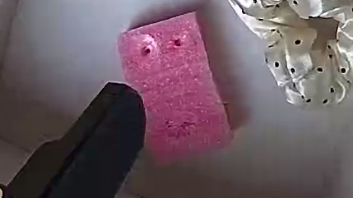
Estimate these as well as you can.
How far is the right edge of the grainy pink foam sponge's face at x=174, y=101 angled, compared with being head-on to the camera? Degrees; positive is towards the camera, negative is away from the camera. 5
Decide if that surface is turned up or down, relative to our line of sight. down
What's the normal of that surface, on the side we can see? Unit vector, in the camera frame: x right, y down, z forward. (-0.09, 0.23, -0.97)
